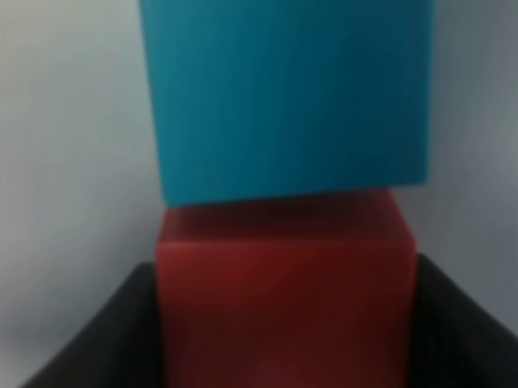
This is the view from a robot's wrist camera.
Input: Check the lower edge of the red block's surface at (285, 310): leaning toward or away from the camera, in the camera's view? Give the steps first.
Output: Normal (right, down, forward): (0.03, 0.34, -0.94)
Result: Away from the camera.
